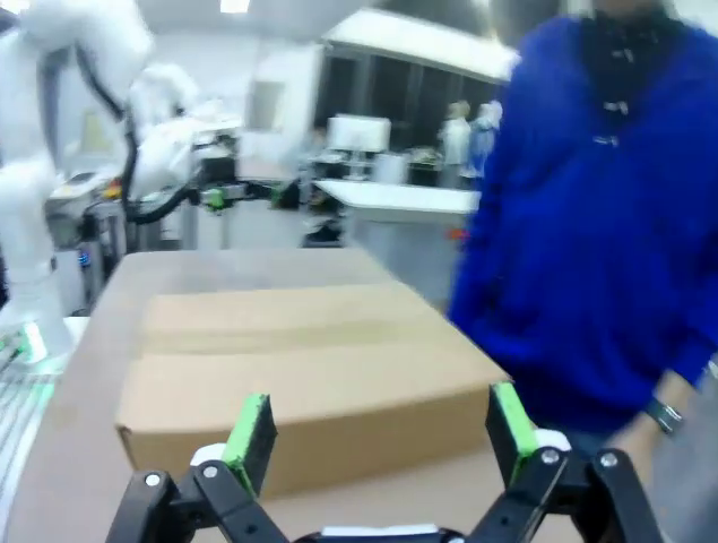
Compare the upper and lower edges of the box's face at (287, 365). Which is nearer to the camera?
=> Lower
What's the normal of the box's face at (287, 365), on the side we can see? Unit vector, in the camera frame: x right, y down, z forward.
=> (0.13, -0.93, -0.34)
